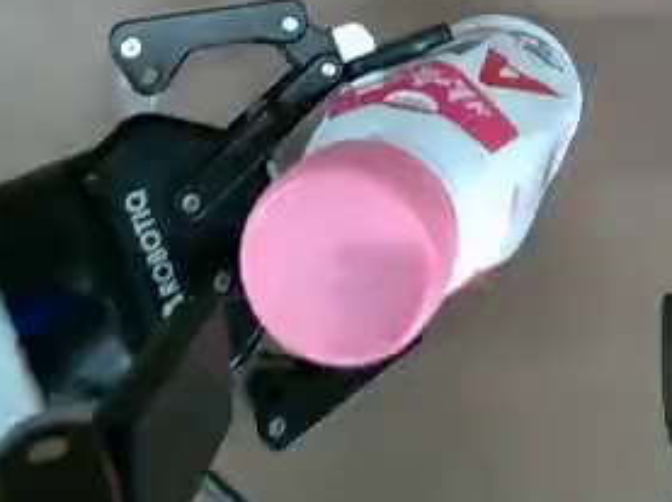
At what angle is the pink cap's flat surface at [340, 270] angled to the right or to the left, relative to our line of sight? 16 degrees to the left.
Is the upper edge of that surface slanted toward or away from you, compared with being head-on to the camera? Toward me.
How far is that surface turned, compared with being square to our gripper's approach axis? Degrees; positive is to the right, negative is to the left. -6
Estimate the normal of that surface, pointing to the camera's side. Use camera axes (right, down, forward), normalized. (-0.27, 0.27, -0.92)
